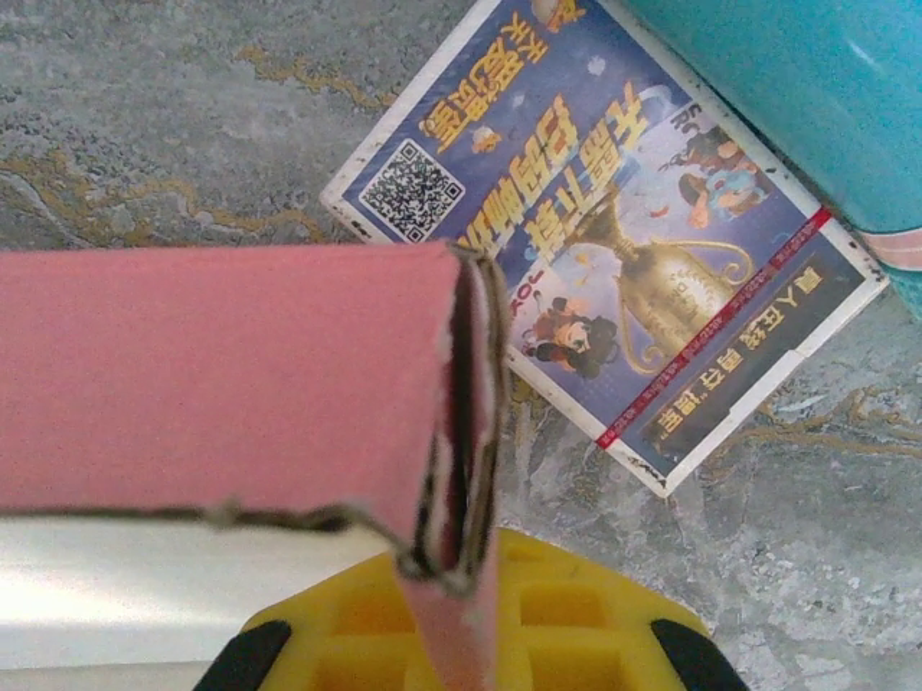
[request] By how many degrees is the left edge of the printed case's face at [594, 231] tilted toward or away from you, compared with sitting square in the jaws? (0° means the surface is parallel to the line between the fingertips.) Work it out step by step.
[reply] Normal (right, down, forward): [0.01, 0.21, -0.98]
Line between the fingertips: [1.00, -0.02, -0.01]
Result: Toward me by 1 degree.
